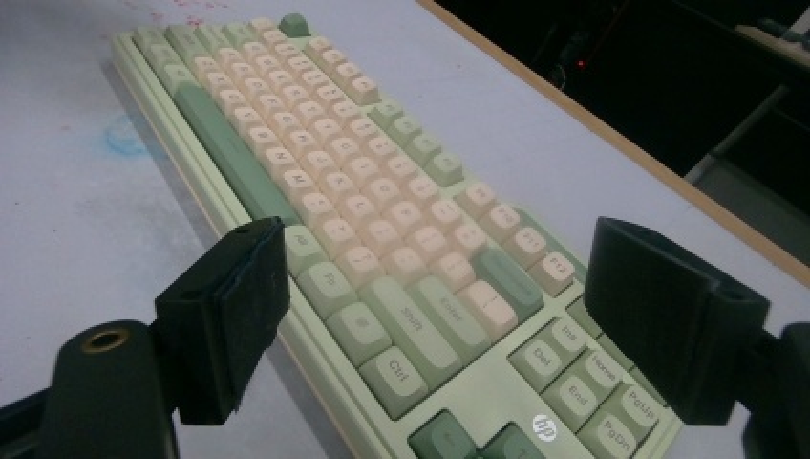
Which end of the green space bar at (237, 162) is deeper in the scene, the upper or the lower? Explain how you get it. Ends: lower (287, 231); upper (180, 84)
Axis, upper to lower (right, down, forward): [0.61, 0.67, -0.42]
Result: The upper end
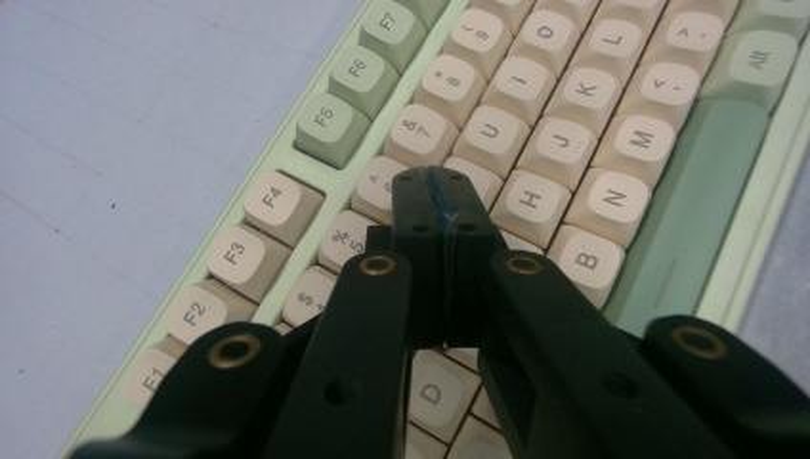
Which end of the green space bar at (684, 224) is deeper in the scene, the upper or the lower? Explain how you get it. Ends: lower (634, 333); upper (740, 101)
Axis, upper to lower (right, down, forward): [-0.51, 0.84, -0.19]
Result: The upper end
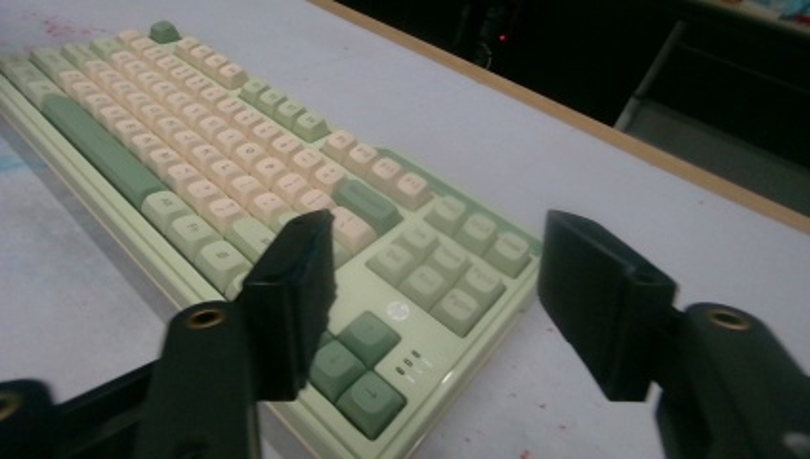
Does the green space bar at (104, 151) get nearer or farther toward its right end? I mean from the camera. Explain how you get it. Ends: right (152, 198); left (47, 96)
Axis, left to right (right, down, forward): [0.76, 0.53, -0.38]
Result: Nearer
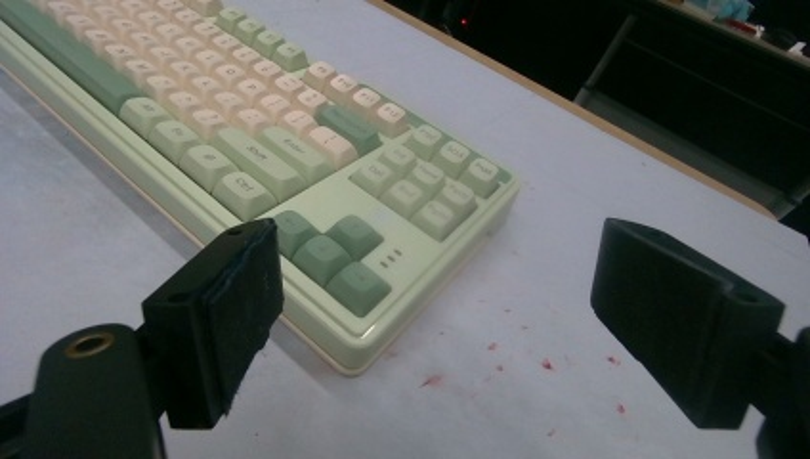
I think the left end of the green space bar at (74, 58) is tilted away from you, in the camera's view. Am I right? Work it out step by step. Ends: left (0, 0); right (131, 104)
Axis, right to left (right, down, forward): [-0.78, -0.56, 0.27]
Result: Yes
